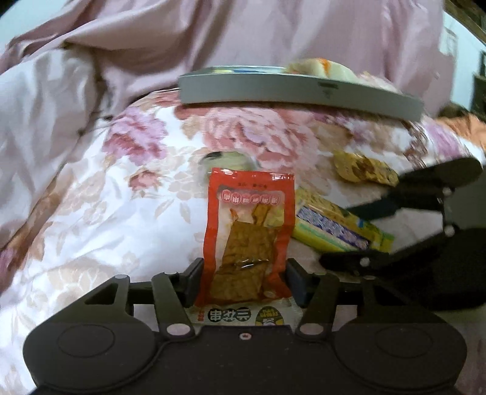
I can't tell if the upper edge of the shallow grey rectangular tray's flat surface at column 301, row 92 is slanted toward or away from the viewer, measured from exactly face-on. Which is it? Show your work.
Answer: Normal (right, down, forward): [-0.05, 0.65, -0.76]
Result: Toward
